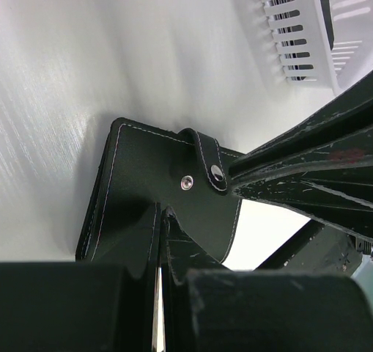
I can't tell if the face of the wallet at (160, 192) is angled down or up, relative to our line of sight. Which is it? down
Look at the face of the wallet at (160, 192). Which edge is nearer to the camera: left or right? the left edge
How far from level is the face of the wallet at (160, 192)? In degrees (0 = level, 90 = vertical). 2 degrees
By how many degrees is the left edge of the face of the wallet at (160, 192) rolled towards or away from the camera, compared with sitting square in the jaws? towards the camera by 34 degrees
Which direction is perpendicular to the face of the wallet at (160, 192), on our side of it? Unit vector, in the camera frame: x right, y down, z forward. x=0.62, y=0.18, z=-0.77
